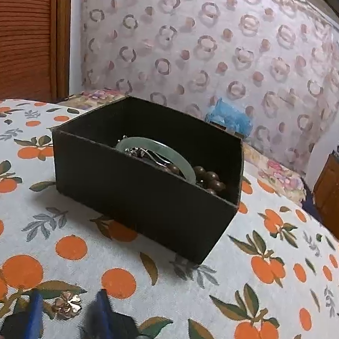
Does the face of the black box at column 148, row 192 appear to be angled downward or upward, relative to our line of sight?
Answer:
Downward
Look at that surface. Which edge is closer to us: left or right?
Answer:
The right edge
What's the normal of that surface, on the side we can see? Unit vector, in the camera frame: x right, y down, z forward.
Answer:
x=-0.31, y=0.44, z=-0.84
